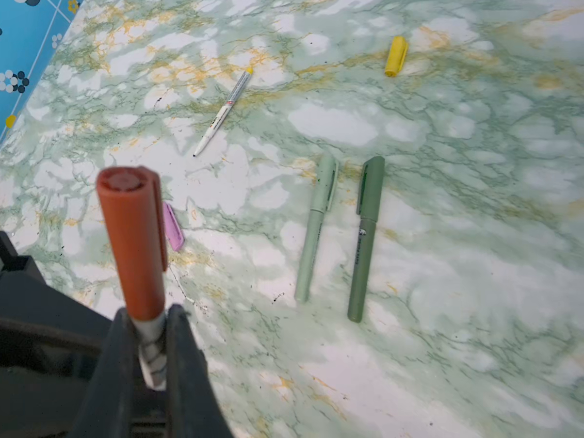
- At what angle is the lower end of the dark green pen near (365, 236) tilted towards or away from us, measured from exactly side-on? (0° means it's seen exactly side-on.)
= 12° towards
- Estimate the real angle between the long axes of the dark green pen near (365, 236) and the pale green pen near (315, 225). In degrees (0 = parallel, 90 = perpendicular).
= 3°
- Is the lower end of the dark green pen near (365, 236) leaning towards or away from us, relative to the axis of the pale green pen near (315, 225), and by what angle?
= 1° towards
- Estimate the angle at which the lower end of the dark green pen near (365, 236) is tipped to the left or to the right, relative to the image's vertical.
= 7° left
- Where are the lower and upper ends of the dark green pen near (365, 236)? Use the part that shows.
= (354, 322) and (376, 155)
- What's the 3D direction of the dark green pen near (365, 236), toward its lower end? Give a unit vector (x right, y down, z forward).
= [-0.22, 0.96, -0.19]
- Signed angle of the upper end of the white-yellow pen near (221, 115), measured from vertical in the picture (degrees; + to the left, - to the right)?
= -33
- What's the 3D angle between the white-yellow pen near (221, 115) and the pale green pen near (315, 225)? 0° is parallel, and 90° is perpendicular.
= 17°
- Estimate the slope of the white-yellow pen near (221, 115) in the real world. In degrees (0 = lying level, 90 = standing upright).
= 2°
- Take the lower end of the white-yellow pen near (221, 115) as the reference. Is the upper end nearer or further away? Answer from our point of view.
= Further away
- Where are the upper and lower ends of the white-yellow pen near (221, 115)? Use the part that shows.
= (250, 71) and (194, 157)
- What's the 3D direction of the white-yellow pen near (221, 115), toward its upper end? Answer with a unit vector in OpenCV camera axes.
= [0.53, -0.84, 0.11]
